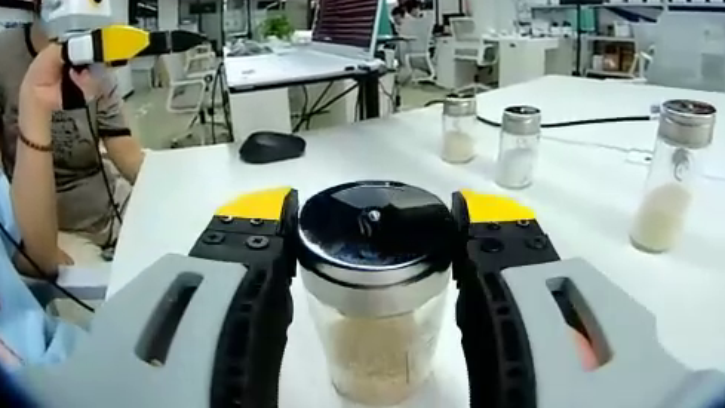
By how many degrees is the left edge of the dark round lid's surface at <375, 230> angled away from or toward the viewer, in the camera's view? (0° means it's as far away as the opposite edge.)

1° toward the viewer

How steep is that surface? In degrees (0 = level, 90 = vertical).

7°

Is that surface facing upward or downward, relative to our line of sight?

upward

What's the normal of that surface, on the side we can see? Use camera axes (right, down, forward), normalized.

(-0.01, -0.78, -0.62)

